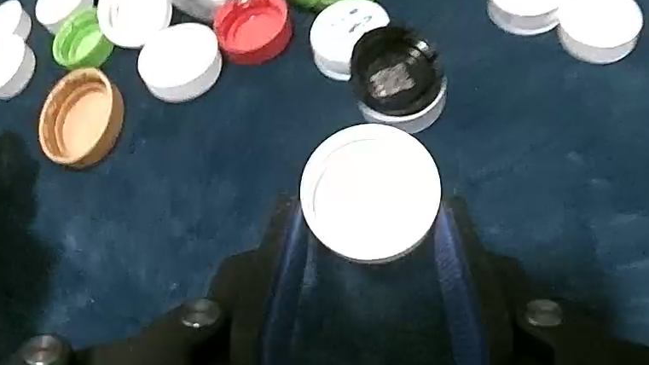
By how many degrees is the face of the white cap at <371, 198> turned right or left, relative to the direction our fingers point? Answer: 6° left.
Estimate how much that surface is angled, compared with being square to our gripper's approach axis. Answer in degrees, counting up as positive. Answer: 38
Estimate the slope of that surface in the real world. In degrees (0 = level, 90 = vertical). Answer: 11°.
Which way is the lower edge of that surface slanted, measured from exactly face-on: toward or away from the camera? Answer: Toward the camera.
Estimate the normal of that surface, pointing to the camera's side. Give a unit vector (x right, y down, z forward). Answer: (-0.15, -0.22, -0.96)
